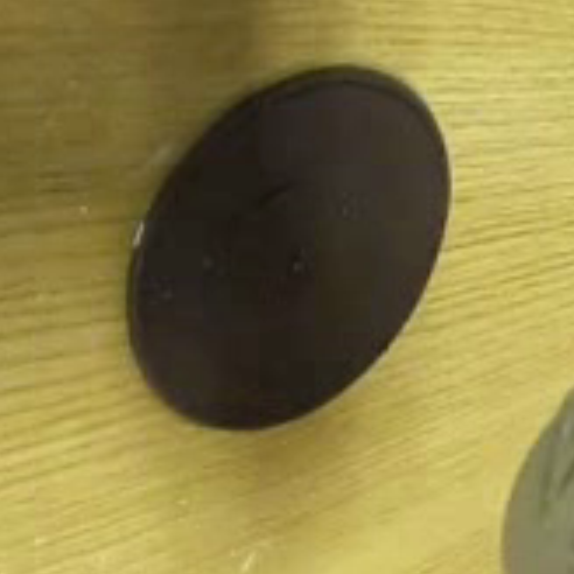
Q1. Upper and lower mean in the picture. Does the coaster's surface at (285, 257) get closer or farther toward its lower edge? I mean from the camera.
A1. farther

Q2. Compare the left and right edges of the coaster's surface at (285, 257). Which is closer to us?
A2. the left edge

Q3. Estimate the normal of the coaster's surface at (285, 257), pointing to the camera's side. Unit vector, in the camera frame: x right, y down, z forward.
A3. [0.69, 0.43, -0.58]

